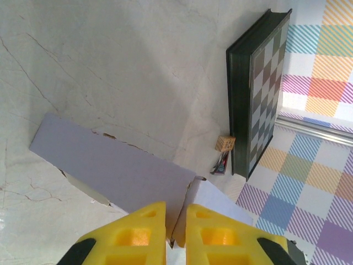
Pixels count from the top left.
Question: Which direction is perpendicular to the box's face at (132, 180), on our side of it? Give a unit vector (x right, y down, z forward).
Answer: [-0.44, -0.31, -0.84]

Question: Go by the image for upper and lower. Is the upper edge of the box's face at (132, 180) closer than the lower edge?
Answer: No

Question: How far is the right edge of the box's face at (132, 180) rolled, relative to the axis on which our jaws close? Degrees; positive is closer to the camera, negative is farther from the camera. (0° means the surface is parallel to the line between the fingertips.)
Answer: 27

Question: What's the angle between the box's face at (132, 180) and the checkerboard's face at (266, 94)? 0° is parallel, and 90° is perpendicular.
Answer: 89 degrees

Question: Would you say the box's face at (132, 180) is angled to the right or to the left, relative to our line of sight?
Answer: Left

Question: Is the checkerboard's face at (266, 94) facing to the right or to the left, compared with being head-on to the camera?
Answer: Right

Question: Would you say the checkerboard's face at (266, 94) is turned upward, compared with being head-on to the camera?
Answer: No

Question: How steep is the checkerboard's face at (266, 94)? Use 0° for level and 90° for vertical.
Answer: 0 degrees

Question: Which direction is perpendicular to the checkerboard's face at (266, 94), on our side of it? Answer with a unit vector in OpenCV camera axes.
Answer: [0.78, 0.31, -0.54]

